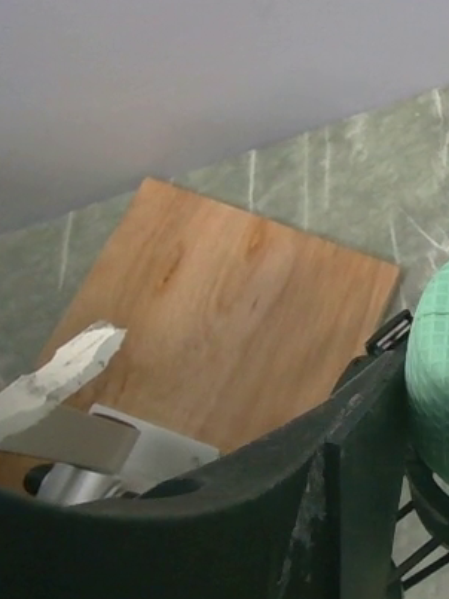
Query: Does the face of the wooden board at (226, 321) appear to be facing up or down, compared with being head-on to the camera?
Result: Up.
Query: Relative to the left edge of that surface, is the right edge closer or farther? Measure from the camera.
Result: Closer.
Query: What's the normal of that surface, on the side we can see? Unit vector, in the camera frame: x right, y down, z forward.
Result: (-0.37, -0.27, -0.89)
